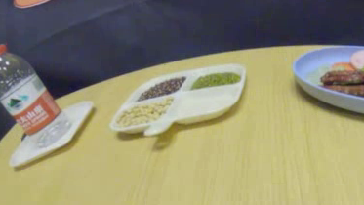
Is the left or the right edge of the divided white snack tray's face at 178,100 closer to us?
The right edge.
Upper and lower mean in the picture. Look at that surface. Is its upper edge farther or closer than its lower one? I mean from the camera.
Farther.
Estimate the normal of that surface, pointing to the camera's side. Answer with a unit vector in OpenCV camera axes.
(-0.28, -0.85, -0.44)
